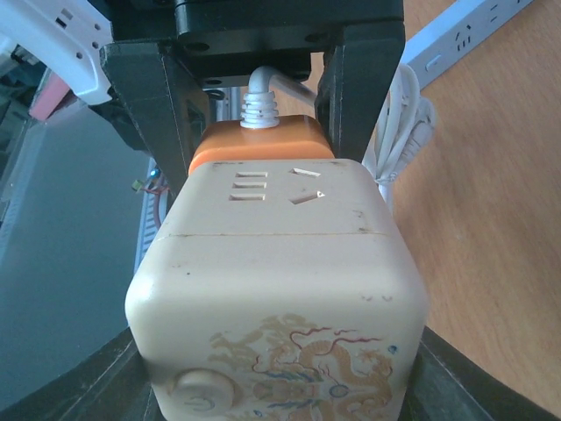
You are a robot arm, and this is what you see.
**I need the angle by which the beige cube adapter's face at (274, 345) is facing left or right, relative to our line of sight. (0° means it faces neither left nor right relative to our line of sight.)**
1 degree left

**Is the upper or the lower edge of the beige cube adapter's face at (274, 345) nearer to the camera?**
upper

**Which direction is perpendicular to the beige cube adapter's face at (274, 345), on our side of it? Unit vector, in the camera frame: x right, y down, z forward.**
[0.00, 0.36, -0.93]

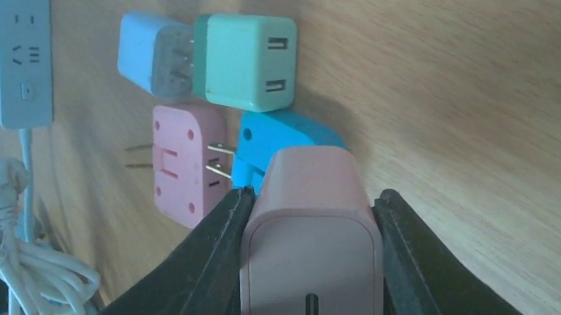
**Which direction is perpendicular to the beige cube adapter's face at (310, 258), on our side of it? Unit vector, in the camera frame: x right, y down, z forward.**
[-0.07, 0.19, -0.98]

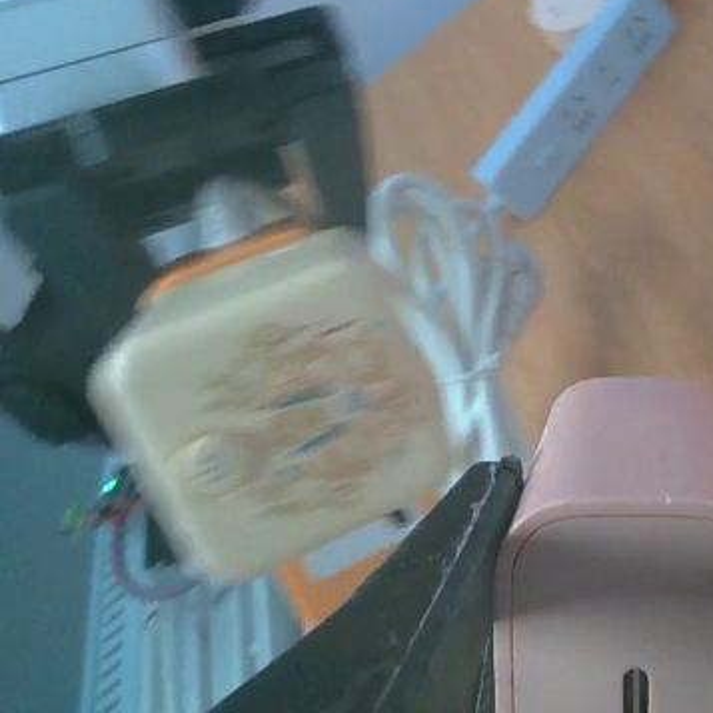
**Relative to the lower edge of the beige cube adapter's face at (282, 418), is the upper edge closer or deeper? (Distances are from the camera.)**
closer

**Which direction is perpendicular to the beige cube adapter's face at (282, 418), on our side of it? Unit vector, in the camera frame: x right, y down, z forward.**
[0.08, 0.27, -0.96]

